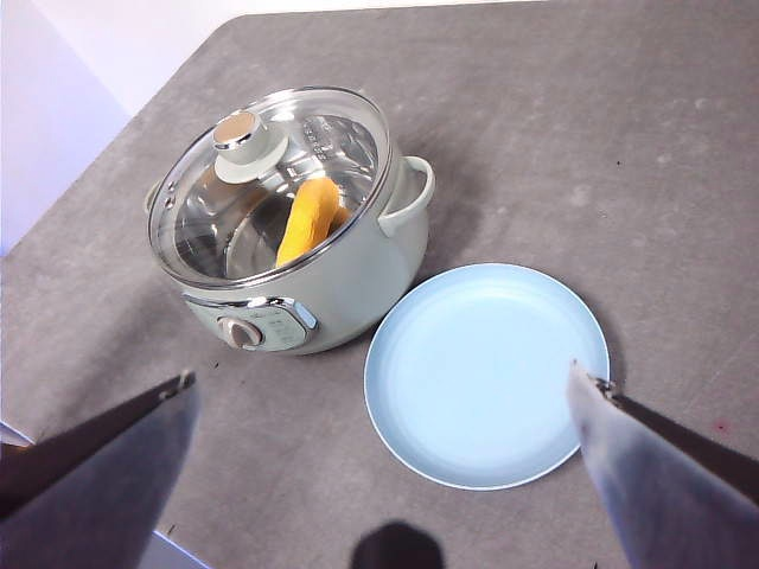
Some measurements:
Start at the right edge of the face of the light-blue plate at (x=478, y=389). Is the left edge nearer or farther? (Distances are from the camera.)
farther
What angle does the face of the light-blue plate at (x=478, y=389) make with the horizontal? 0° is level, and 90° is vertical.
1 degree
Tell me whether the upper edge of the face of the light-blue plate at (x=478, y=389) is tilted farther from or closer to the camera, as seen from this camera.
farther from the camera
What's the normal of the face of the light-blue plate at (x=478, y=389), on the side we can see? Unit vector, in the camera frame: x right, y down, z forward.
x=-0.33, y=-0.53, z=-0.78
